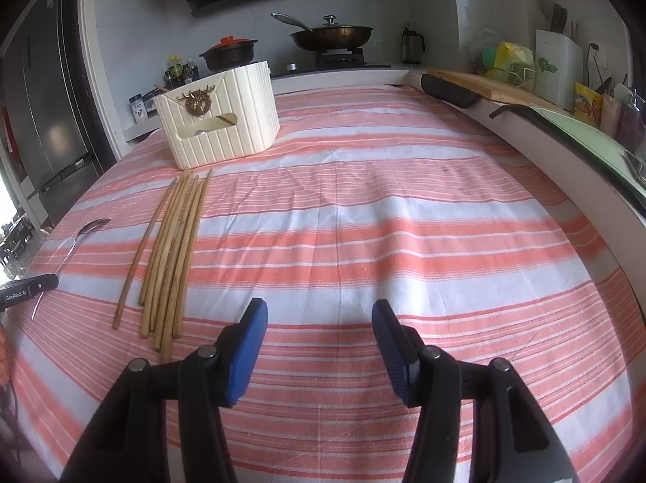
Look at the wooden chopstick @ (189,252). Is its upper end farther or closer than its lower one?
farther
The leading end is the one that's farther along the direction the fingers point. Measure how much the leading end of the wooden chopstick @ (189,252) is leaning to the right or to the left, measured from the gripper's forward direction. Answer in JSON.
{"direction": "left", "degrees": 14}
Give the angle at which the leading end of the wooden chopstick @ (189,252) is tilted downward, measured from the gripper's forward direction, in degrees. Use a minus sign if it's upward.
-27
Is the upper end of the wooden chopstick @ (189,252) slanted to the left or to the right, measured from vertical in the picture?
right
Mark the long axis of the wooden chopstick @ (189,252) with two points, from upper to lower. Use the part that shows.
(211,169) and (177,338)
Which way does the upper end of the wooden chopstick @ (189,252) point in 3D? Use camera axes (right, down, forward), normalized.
[-0.24, -0.67, 0.71]
